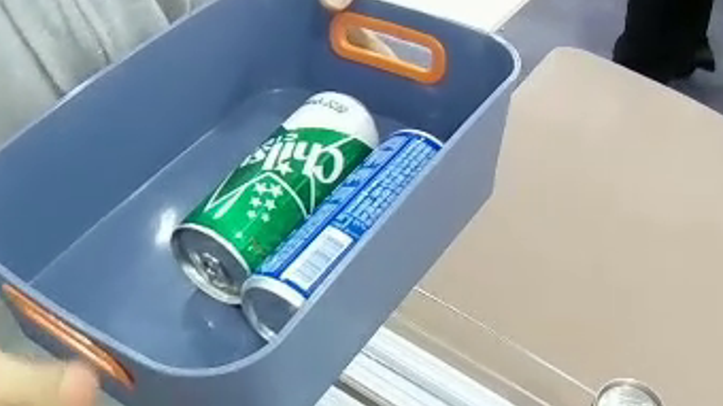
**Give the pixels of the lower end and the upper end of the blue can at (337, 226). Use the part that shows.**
(245, 321) and (429, 131)

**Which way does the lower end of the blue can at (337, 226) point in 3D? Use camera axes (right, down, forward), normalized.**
x=-0.56, y=0.59, z=-0.58

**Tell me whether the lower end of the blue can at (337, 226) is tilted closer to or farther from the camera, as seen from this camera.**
closer

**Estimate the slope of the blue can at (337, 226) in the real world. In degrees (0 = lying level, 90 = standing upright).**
1 deg

